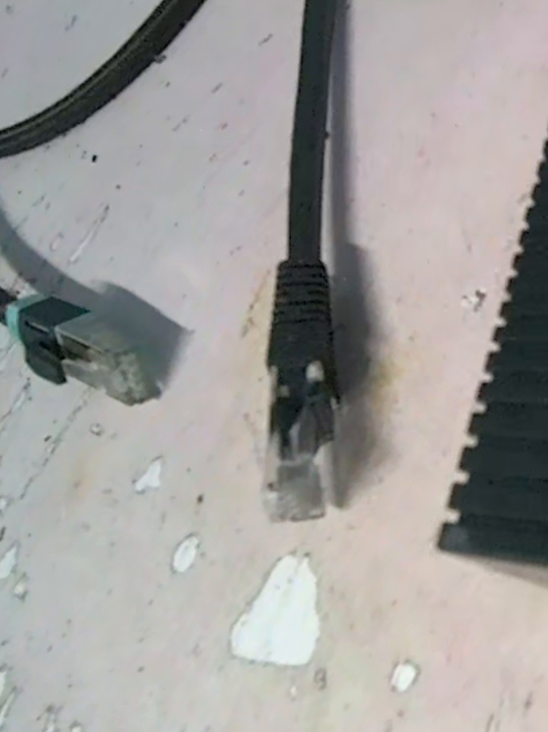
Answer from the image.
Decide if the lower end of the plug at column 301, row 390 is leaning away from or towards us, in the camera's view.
Towards us.
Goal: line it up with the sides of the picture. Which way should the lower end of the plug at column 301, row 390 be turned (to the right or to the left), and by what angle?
0°.
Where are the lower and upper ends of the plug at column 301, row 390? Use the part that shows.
column 301, row 520 and column 301, row 261
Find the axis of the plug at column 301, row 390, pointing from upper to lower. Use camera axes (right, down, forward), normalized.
[-0.01, 0.88, -0.47]
